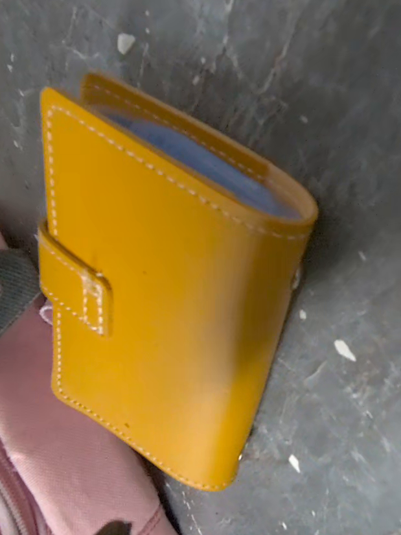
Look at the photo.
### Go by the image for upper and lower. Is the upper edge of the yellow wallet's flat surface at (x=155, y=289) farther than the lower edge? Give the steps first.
Normal (right, down, forward): x=-0.61, y=0.39, z=-0.69
Result: no

